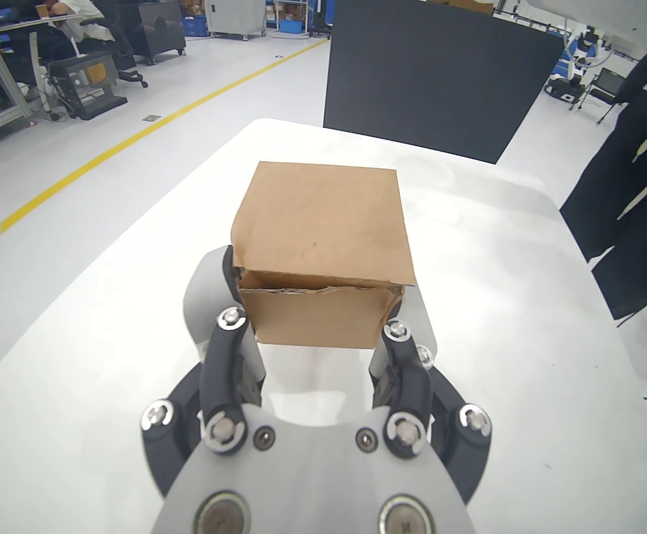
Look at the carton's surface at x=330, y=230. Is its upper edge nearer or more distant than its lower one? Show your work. Normal (right, down, forward): [0.02, -0.58, -0.81]
Result: more distant
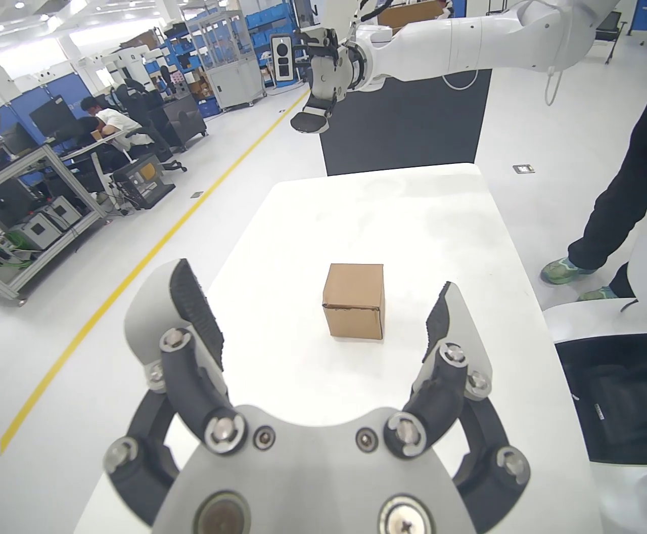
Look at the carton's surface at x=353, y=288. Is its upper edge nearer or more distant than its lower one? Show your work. Normal (right, down, forward): [-0.24, -0.64, -0.73]
Result: more distant
